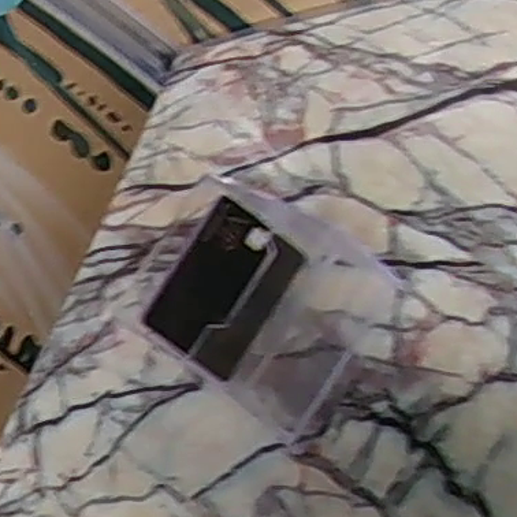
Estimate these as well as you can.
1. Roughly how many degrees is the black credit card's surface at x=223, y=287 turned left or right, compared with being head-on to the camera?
Right by 12°
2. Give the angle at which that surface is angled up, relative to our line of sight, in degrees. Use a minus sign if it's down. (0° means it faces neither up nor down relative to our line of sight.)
7
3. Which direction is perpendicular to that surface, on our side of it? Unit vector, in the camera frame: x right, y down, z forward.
x=0.25, y=-0.15, z=-0.96
